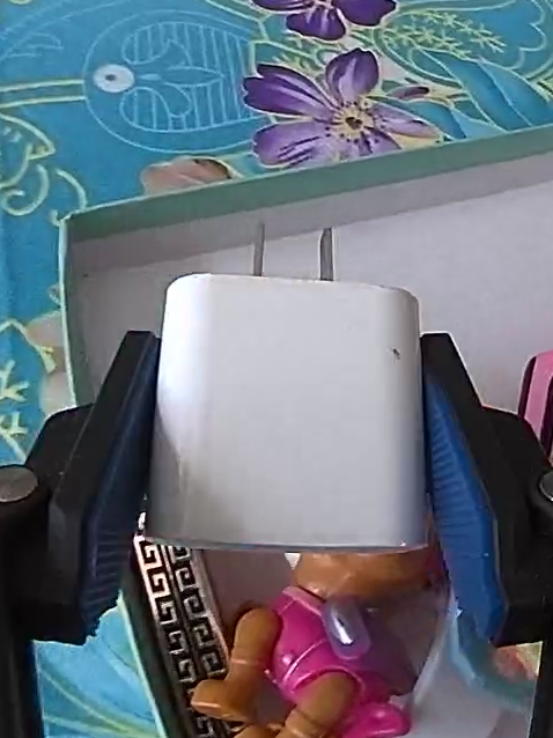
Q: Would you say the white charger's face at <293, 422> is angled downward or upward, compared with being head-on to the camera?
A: up
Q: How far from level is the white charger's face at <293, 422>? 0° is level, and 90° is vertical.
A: 8 deg
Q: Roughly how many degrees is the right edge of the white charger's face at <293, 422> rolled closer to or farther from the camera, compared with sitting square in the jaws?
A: farther by 5 deg
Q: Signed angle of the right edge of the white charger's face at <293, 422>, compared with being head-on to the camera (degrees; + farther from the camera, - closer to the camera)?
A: 7
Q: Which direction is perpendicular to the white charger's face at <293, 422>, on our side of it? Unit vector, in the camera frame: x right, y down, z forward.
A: (0.10, -0.25, -0.96)
